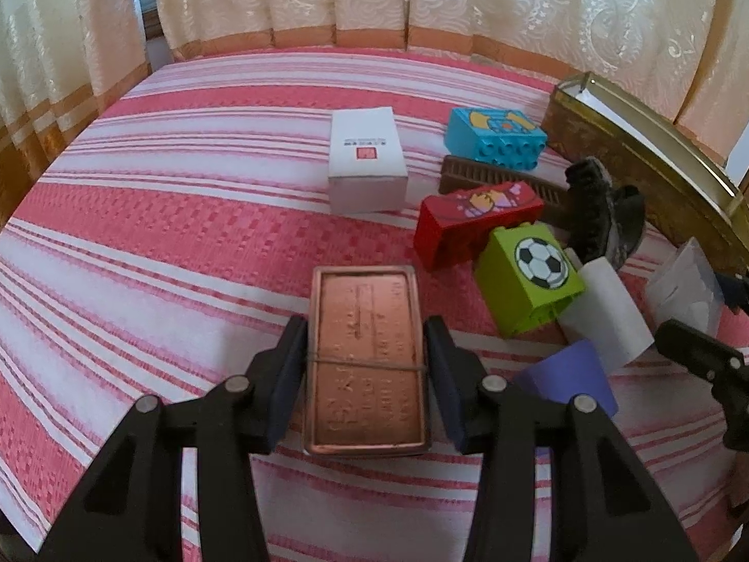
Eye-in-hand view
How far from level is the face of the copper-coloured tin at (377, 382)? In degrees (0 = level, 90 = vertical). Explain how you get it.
Normal (right, down, forward): (0.03, -0.50, -0.86)
Up: (0.06, -0.53, -0.85)
Result: 2°
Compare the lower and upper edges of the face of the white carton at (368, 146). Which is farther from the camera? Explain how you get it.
Normal (right, down, forward): (0.03, -0.51, -0.86)
Result: Upper
